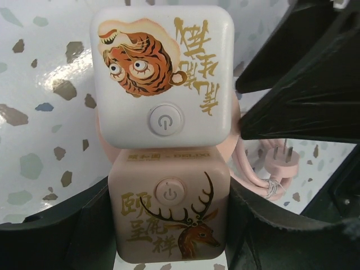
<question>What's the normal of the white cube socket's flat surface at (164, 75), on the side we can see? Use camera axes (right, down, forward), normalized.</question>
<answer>[0.04, 0.23, -0.97]</answer>
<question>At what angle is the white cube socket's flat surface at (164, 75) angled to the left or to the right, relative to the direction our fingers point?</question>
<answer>Right by 3°</answer>
